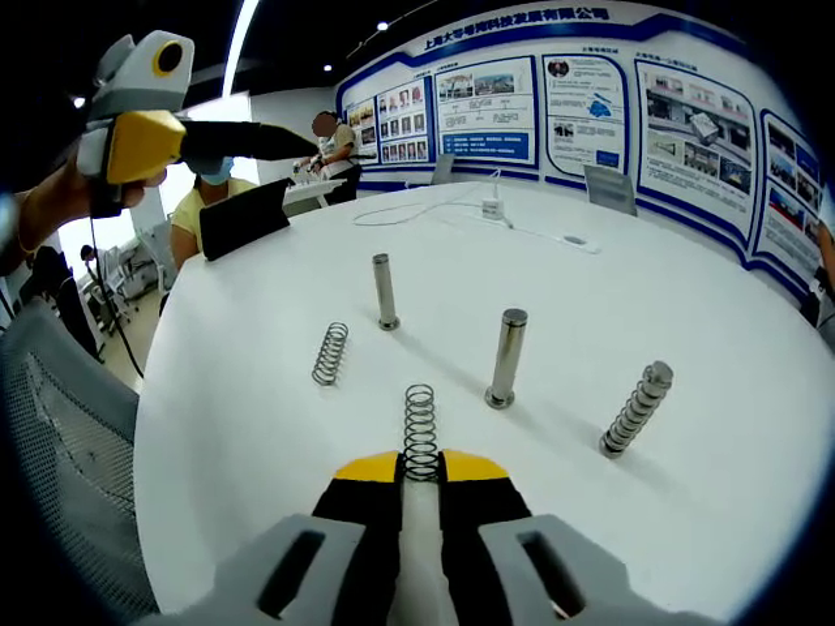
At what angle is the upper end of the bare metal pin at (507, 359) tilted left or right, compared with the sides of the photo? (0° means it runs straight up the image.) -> 12 degrees right
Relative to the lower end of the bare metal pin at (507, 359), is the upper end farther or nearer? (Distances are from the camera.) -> Nearer
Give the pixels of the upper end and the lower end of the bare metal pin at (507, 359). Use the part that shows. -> (516, 308) and (496, 408)
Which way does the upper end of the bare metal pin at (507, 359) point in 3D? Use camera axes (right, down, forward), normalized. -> x=-0.06, y=-0.83, z=-0.55
